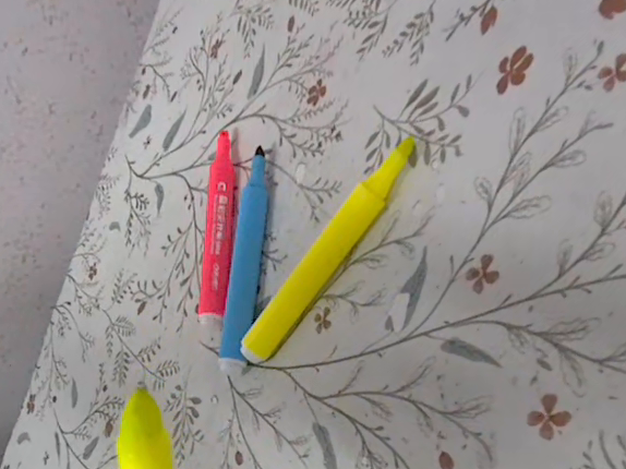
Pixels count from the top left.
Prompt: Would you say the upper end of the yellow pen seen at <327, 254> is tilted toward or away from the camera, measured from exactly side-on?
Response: Toward.

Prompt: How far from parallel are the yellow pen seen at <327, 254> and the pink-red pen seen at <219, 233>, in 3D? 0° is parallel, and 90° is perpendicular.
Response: 57 degrees.

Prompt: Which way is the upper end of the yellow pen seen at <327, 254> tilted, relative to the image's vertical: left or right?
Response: Right.

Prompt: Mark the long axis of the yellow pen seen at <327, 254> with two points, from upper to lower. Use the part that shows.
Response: <413, 140> and <247, 360>

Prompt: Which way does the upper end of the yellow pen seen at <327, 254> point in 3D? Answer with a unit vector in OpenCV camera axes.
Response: (0.60, -0.76, -0.23)

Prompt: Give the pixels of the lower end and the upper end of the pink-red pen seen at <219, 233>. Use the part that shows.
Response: <211, 330> and <227, 131>

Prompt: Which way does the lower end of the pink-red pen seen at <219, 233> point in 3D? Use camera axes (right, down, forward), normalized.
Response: (-0.03, 0.86, -0.52)

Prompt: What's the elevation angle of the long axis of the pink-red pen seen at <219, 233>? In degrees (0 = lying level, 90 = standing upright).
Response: 1 degree.

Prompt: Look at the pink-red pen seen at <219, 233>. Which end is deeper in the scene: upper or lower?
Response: Upper.

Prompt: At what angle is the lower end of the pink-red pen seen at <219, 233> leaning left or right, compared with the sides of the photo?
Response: 5 degrees left.

